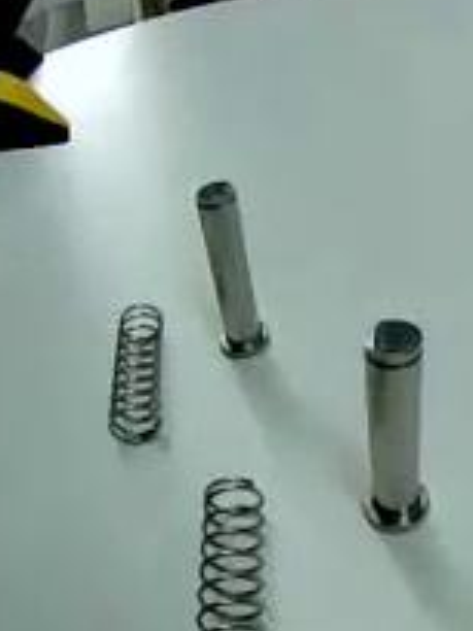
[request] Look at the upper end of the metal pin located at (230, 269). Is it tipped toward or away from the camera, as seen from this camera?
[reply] toward
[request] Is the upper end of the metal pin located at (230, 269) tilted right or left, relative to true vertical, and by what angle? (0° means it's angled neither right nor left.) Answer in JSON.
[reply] {"direction": "none", "degrees": 0}
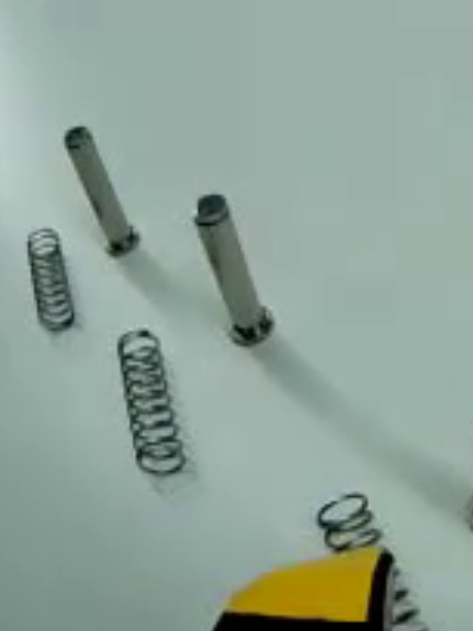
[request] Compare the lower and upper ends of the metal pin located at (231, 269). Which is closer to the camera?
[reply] the upper end
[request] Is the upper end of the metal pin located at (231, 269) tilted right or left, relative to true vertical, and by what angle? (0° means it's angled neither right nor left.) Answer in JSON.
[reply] {"direction": "left", "degrees": 1}
